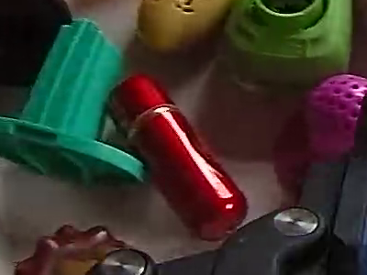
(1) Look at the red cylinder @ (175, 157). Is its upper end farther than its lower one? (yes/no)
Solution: yes
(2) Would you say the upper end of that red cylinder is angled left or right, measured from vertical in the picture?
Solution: left
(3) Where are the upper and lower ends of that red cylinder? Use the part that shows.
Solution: (124, 78) and (230, 233)
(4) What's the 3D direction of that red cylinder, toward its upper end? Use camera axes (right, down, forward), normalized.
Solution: [-0.52, -0.75, 0.40]
